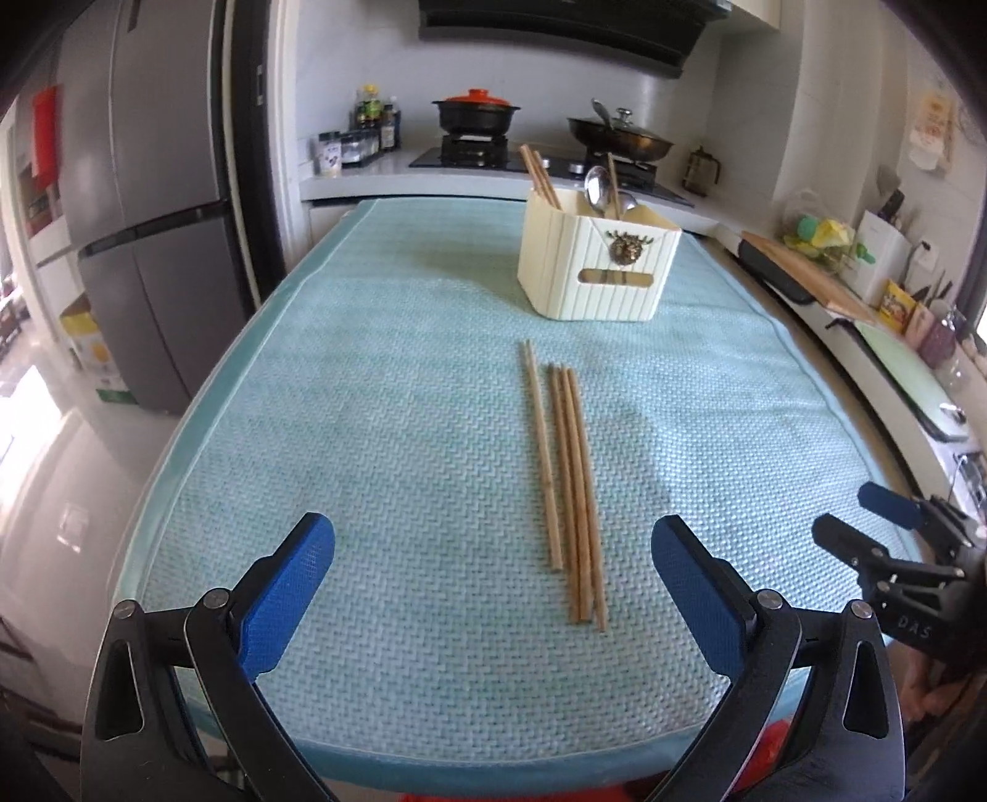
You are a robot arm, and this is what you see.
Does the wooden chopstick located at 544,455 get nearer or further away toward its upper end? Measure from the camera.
Further away.
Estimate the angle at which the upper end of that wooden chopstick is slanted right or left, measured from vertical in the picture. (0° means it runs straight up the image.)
Left by 7°.
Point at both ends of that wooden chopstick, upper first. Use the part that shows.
528,340 and 557,570
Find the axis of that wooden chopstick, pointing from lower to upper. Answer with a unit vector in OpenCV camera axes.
[-0.01, -0.69, 0.73]
